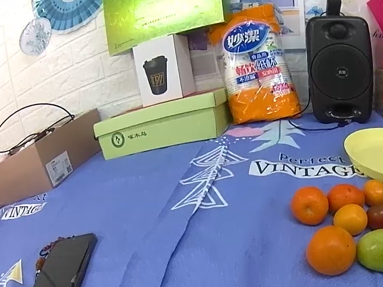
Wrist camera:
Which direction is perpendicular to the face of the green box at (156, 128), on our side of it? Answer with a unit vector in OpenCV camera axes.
(-0.29, 0.29, -0.91)

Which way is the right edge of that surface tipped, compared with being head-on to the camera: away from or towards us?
Towards

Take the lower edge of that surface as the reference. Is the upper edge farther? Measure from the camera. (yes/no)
No

